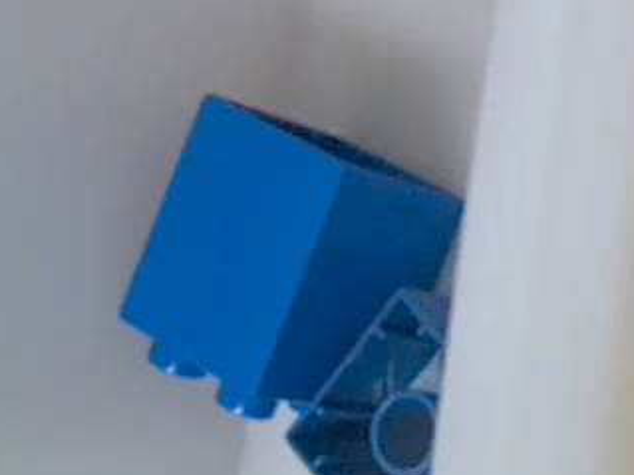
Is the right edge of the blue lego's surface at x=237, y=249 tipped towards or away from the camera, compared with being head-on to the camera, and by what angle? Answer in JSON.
{"direction": "towards", "degrees": 43}

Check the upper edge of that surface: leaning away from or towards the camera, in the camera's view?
Away

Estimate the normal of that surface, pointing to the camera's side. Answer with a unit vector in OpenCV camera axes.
[-0.64, -0.15, -0.76]

